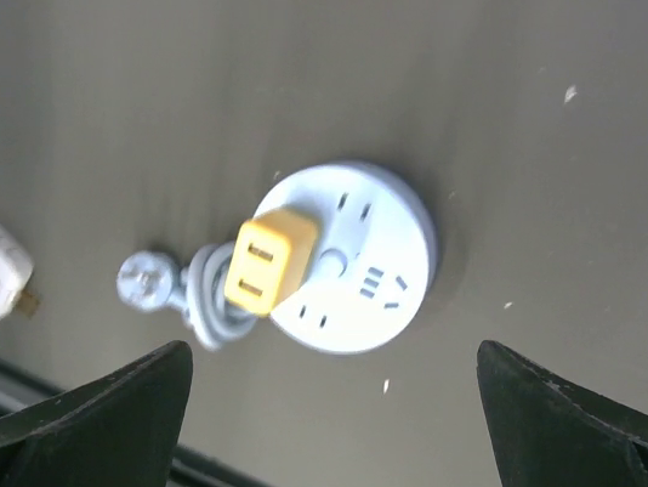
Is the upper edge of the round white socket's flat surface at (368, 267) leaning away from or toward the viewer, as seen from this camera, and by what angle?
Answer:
15 degrees toward
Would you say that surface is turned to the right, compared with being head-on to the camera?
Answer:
no
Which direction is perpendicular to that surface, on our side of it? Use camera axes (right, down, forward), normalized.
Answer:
[-0.33, 0.21, -0.92]
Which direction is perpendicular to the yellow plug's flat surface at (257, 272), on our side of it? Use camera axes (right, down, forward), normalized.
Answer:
[-0.31, 0.21, -0.93]
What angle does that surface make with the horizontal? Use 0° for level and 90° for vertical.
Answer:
3 degrees
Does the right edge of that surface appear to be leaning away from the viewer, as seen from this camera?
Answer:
no
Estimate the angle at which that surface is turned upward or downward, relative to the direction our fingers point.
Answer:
32 degrees up
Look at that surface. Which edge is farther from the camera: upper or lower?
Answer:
lower
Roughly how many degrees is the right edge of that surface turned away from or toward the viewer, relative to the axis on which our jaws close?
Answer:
16 degrees toward
